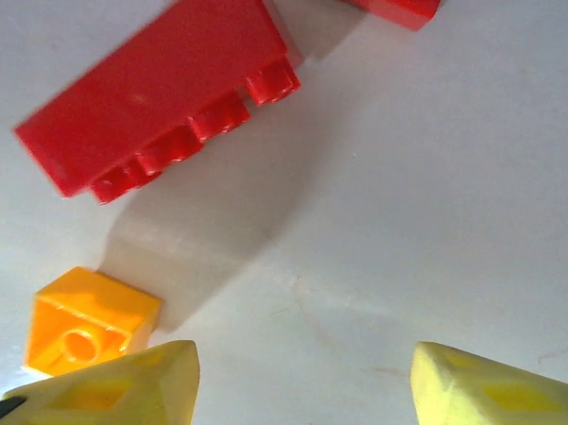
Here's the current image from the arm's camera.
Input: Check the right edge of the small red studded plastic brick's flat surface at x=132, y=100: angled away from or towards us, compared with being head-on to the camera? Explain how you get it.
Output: Normal (right, down, forward): [-0.14, 0.29, -0.95]
Result: towards us
